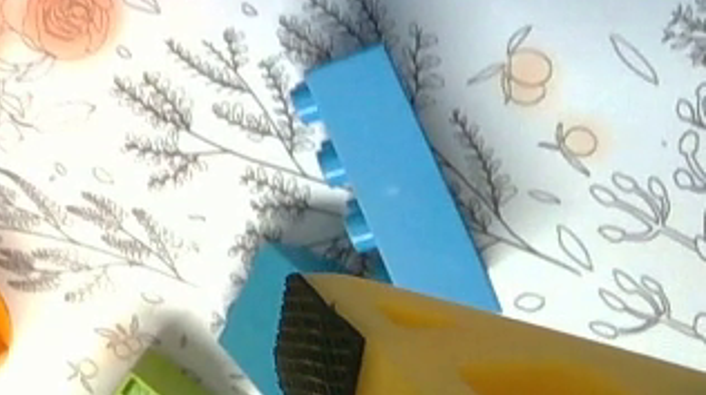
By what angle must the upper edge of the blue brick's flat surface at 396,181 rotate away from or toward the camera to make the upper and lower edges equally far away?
Turn it 10 deg away from the camera
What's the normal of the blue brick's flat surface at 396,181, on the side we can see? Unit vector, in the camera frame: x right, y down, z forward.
x=-0.03, y=0.19, z=-0.98
